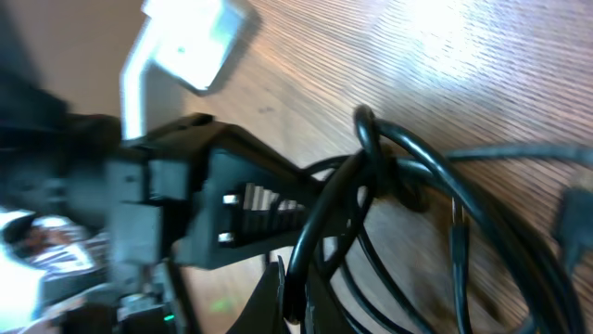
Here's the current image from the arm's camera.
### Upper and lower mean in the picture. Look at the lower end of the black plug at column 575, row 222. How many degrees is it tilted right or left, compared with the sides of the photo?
8 deg left

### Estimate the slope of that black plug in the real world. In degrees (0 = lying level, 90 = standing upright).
1 deg

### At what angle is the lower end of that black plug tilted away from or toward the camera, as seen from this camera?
6 deg away

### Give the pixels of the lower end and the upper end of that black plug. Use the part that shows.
column 568, row 273 and column 582, row 172

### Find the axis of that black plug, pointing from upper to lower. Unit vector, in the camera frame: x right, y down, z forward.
[-0.10, 0.99, 0.04]

